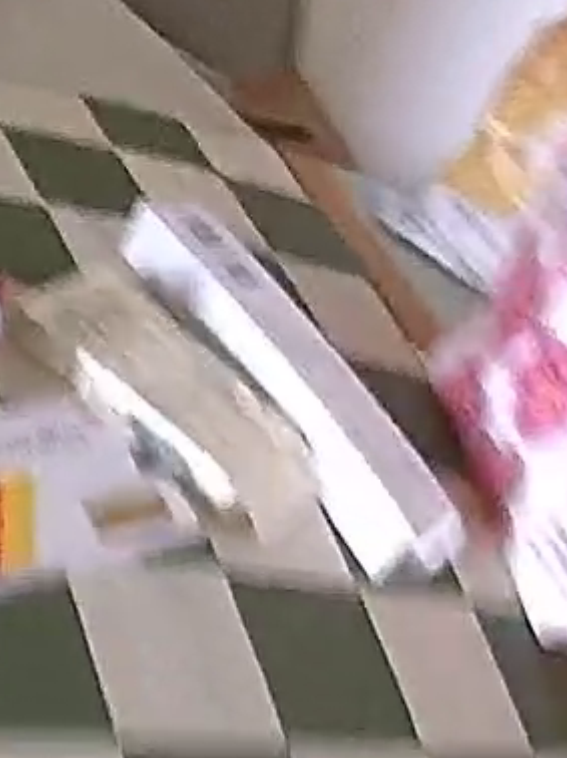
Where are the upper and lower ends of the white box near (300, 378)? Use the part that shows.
(144, 200) and (439, 570)
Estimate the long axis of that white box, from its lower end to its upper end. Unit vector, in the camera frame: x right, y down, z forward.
[-0.57, -0.70, 0.43]
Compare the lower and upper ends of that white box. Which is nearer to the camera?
lower
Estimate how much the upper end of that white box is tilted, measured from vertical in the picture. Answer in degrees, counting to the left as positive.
39
